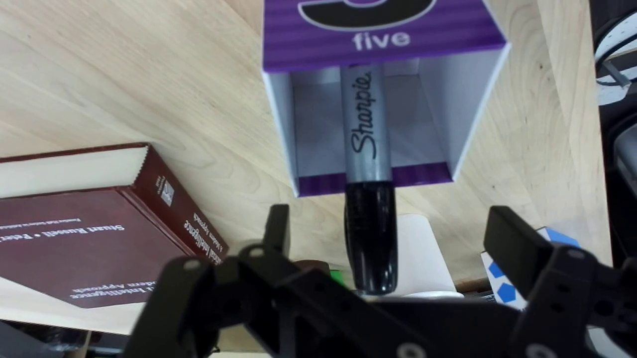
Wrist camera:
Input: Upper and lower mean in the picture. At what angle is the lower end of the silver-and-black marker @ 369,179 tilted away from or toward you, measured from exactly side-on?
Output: 7 degrees toward
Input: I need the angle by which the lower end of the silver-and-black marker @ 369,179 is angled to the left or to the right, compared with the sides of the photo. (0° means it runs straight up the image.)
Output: 3 degrees right
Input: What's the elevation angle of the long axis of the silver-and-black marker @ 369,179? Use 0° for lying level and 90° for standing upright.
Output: 63 degrees
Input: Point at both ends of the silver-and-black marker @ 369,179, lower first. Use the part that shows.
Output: 374,294 and 363,64
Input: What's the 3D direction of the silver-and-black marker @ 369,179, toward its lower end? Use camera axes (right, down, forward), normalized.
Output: x=0.03, y=0.99, z=-0.12
